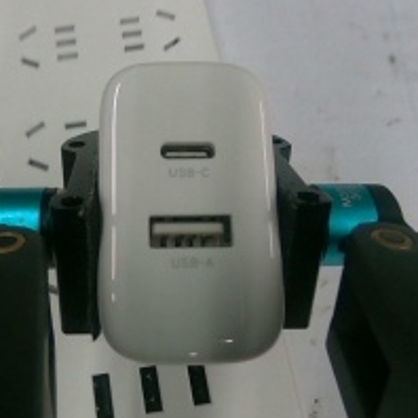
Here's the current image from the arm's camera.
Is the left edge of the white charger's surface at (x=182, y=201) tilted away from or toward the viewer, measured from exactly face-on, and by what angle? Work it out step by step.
Normal (right, down, forward): (0.10, -0.18, -0.98)
Result: Toward by 3 degrees.

